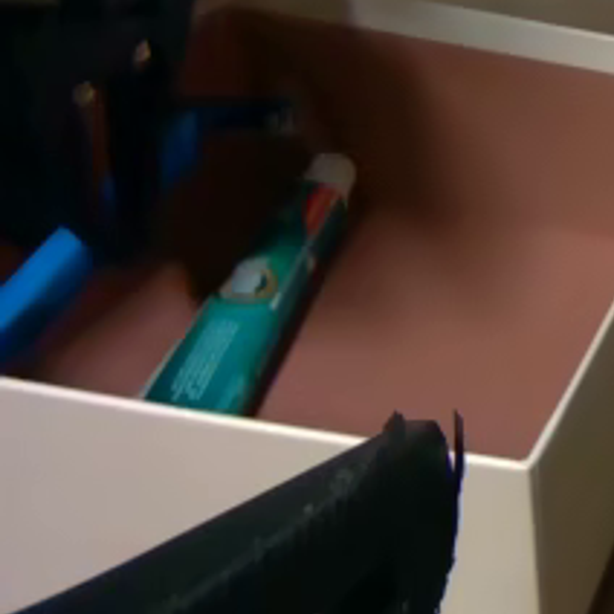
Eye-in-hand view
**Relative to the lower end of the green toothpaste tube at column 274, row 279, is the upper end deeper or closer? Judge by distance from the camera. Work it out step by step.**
Ends: upper column 347, row 158; lower column 192, row 412
Axis, lower to upper (right, down, forward): [0.31, -0.71, 0.64]
Result: deeper

